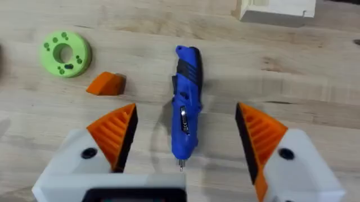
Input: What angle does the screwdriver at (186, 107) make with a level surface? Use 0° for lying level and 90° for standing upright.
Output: 3°
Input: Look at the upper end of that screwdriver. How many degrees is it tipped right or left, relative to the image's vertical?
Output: 4° right
